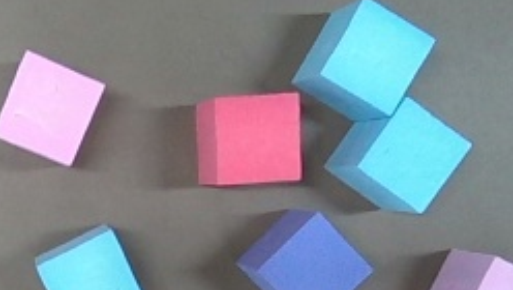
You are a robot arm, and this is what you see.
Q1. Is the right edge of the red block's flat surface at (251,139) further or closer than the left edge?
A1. Further

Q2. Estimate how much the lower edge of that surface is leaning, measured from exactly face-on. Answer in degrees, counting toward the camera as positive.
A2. 2

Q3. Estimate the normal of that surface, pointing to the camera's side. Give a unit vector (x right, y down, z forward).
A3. (0.29, -0.03, -0.96)

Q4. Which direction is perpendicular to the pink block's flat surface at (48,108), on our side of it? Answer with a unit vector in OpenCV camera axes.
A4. (0.30, -0.01, -0.95)

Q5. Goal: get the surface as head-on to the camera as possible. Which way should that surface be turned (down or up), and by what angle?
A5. Turn it 3° down

